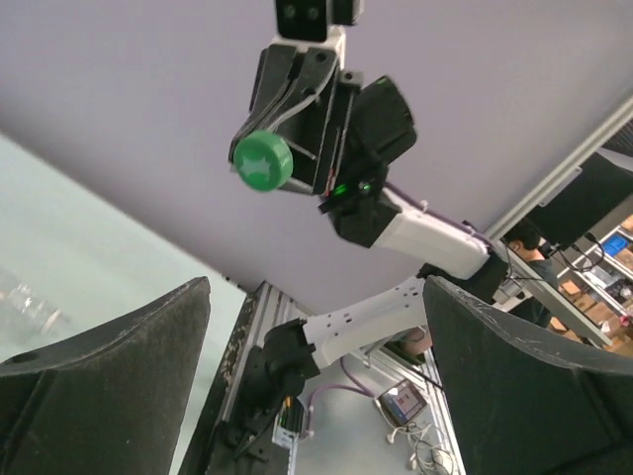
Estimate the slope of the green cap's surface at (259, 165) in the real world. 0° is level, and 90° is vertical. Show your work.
Normal (right, down, forward): [-0.29, 0.38, -0.88]
Up: [0.59, -0.72, -0.36]
Result: 82°

